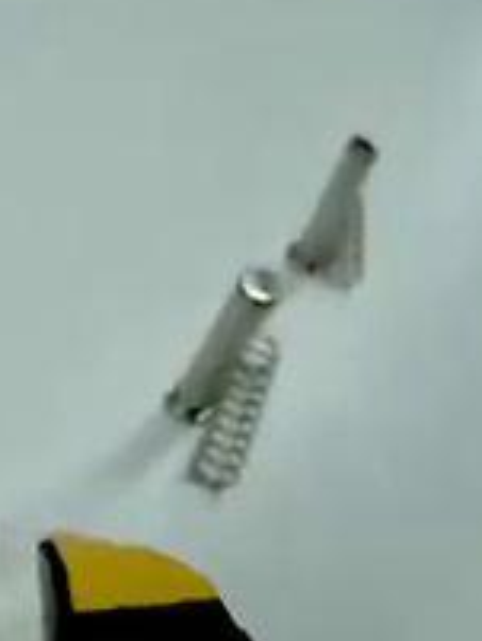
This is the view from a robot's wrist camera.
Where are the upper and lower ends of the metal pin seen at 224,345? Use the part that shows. 267,269 and 178,419
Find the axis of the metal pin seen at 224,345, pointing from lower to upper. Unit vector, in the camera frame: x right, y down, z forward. (0.36, -0.61, -0.70)
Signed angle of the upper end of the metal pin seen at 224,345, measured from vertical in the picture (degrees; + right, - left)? 31
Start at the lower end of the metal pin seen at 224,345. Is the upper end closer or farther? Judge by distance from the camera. Closer.
